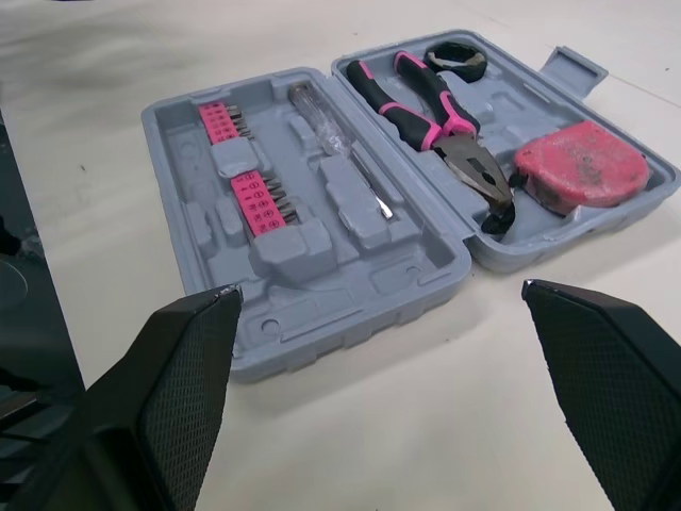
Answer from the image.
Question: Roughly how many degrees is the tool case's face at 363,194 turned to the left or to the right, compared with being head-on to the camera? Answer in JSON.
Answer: {"direction": "left", "degrees": 2}

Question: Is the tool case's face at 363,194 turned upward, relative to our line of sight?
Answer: Yes.

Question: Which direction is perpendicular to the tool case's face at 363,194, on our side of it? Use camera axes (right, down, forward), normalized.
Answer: x=-0.06, y=-0.66, z=-0.75

